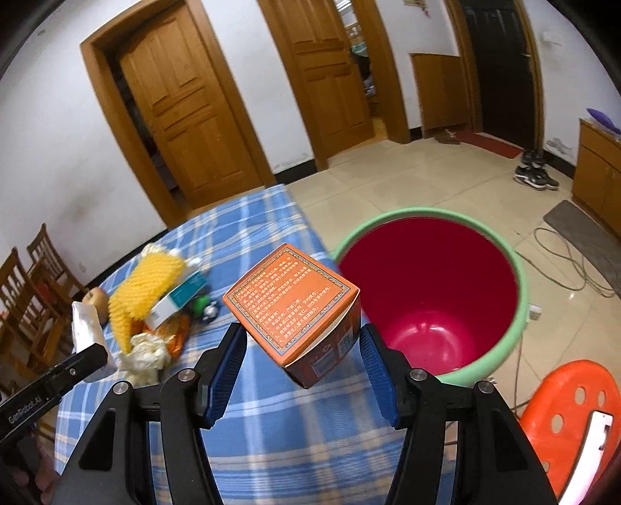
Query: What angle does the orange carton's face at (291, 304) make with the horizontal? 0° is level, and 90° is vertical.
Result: 11 degrees
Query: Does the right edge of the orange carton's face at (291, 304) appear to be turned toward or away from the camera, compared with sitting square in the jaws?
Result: toward the camera
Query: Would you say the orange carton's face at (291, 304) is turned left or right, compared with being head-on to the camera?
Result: left
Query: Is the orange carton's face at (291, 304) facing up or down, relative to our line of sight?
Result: up
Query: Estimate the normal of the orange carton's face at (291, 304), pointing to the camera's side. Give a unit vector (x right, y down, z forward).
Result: (-0.16, -0.64, -0.75)
